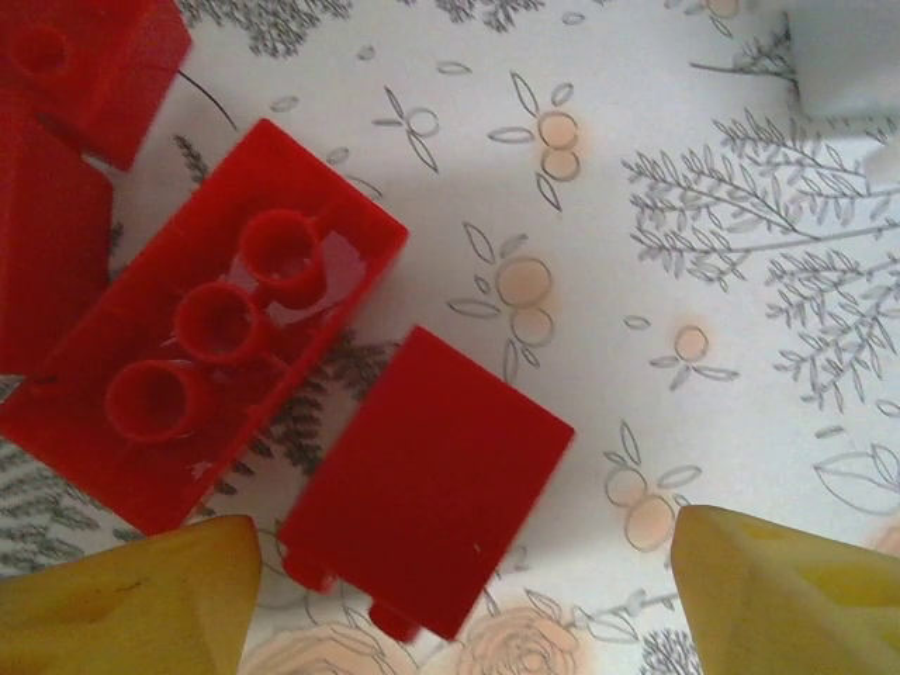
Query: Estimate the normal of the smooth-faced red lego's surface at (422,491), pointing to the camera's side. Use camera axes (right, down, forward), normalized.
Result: [0.18, -0.11, -0.98]
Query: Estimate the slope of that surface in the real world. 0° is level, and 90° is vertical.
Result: 1°.
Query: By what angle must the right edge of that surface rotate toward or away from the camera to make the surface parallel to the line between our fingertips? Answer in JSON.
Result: {"turn": "toward", "degrees": 12}
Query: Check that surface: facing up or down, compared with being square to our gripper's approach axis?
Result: Up.
